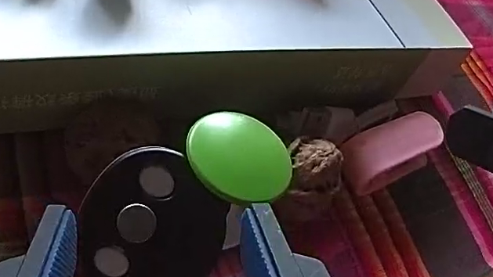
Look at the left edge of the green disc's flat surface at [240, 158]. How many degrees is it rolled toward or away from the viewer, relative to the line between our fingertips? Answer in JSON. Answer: {"direction": "toward", "degrees": 13}
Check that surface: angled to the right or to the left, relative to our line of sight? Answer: Right
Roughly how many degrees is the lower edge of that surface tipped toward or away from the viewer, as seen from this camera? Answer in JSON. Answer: {"direction": "toward", "degrees": 37}
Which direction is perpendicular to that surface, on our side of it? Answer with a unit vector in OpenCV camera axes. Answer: x=0.37, y=-0.60, z=-0.71
